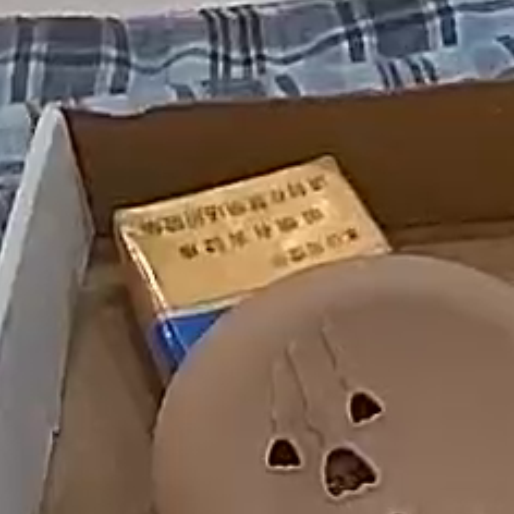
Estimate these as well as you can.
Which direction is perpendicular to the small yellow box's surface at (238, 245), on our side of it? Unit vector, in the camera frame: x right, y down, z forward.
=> x=-0.01, y=-0.66, z=-0.76
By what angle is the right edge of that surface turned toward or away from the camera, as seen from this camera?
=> toward by 1 deg
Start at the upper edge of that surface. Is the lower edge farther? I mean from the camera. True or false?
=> false
